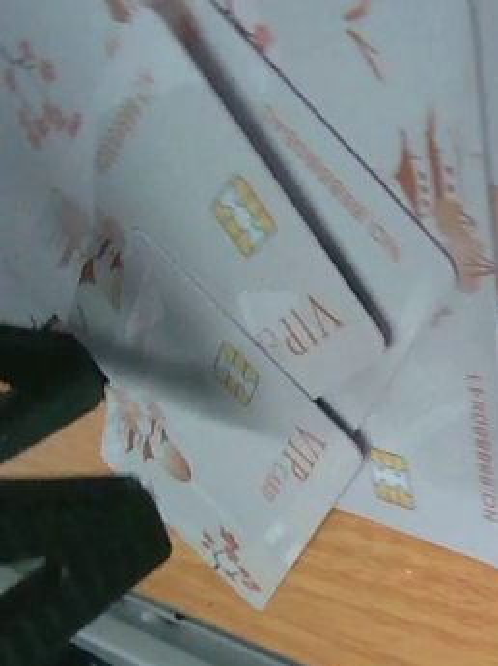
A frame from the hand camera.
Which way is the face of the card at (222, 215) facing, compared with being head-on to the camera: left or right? Left
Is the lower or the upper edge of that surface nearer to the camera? Upper
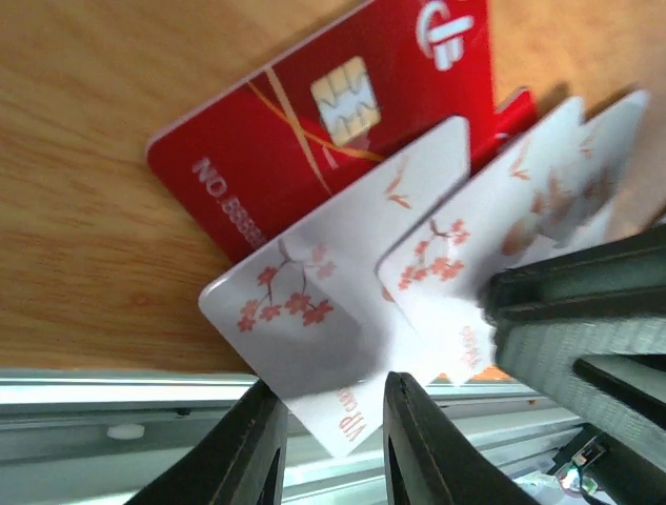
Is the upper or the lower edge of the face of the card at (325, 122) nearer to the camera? Upper
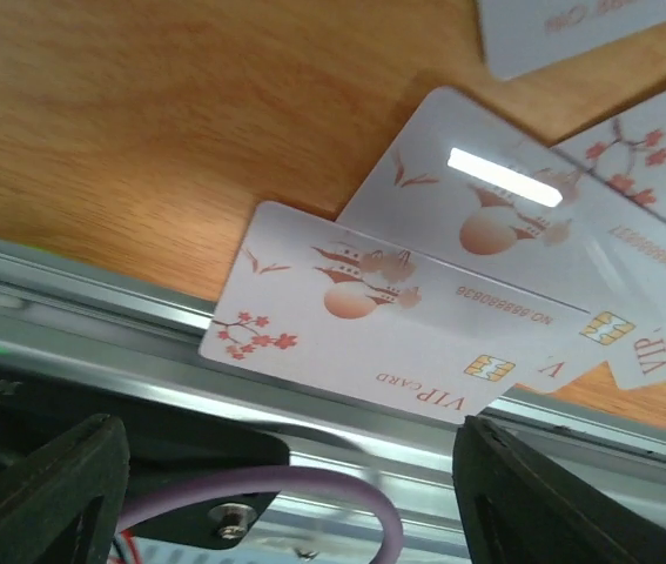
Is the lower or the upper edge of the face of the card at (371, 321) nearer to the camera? Upper
